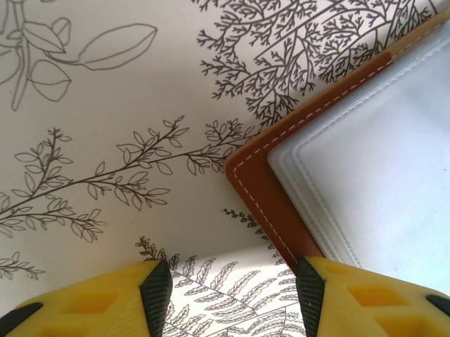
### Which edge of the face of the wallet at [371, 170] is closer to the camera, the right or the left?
the left edge

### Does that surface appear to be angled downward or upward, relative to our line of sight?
downward

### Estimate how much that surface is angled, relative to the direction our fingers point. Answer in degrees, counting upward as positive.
8

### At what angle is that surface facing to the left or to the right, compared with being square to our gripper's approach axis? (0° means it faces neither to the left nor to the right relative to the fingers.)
to the right by 12°

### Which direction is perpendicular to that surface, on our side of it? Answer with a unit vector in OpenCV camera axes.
[0.20, 0.29, -0.93]

